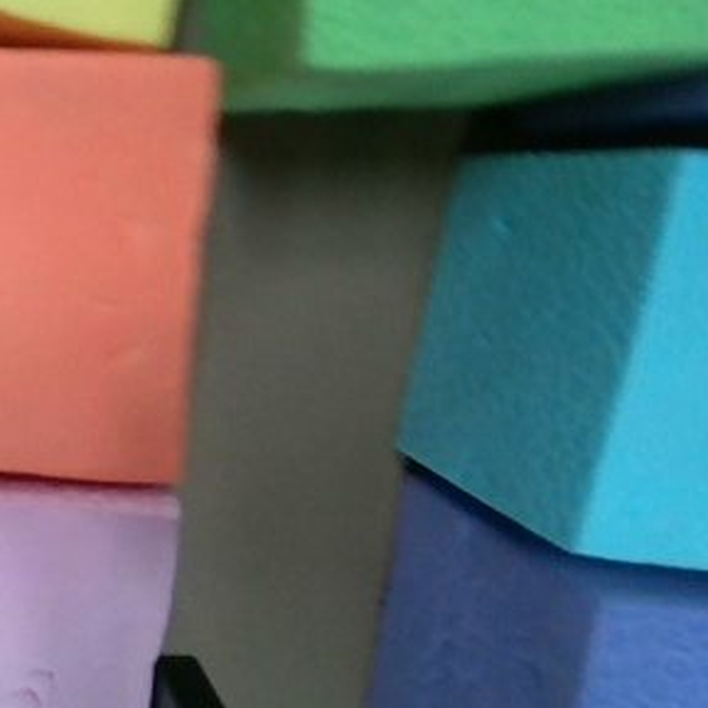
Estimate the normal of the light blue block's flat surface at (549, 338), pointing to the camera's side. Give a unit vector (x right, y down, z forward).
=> x=-0.90, y=-0.12, z=-0.42
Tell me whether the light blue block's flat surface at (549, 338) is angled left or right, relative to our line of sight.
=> left
